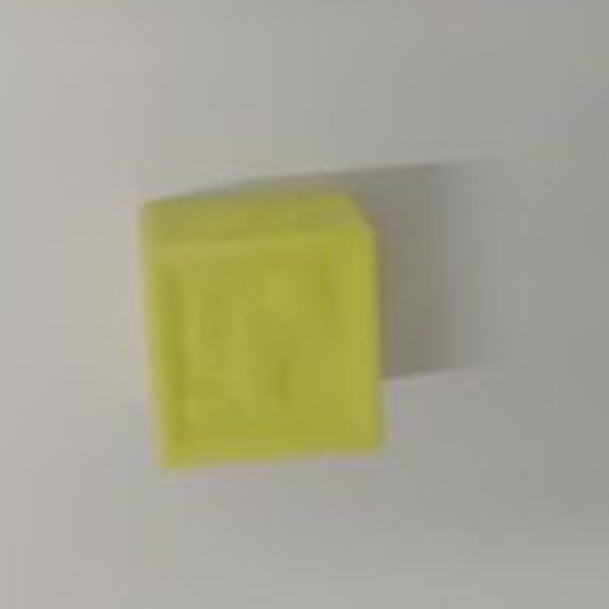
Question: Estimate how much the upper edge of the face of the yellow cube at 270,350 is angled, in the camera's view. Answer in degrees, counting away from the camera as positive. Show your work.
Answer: Normal (right, down, forward): (0.06, 0.17, -0.98)
Result: -12

